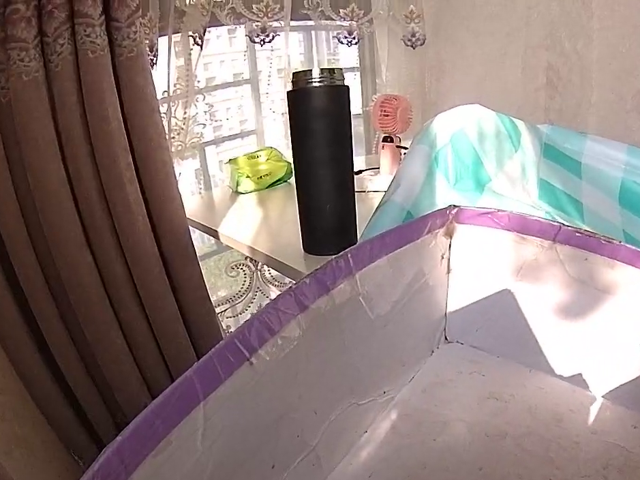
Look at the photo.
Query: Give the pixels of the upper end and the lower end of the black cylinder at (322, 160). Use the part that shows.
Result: (318, 68) and (329, 255)
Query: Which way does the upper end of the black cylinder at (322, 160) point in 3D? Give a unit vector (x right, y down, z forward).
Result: (-0.08, -0.95, -0.30)
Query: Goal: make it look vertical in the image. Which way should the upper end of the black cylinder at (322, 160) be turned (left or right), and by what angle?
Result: Turn it right by 3°
